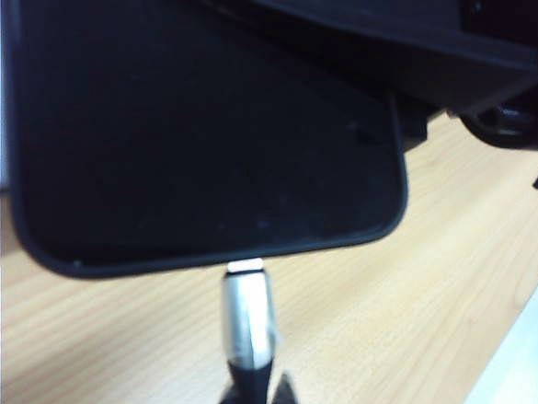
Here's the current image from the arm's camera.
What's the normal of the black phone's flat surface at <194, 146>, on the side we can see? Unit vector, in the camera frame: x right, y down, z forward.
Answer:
(0.30, -0.21, -0.93)
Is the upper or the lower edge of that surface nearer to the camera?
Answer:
the lower edge
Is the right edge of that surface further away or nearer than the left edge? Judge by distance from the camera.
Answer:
further away
